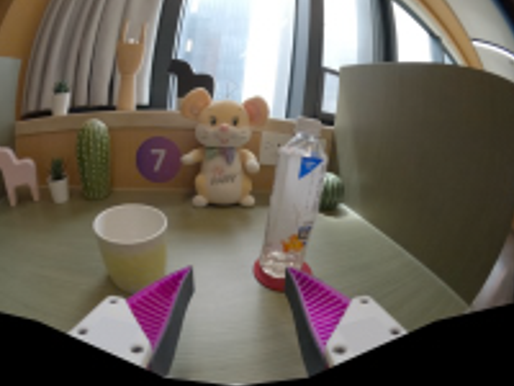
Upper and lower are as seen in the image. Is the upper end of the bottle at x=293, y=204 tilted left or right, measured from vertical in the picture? Right.
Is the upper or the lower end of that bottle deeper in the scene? Lower.
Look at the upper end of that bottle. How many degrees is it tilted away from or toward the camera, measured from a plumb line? 1 degree away.
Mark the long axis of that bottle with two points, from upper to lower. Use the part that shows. x=311, y=119 and x=269, y=287
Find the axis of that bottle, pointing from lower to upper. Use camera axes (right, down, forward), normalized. x=0.17, y=-0.92, z=-0.34
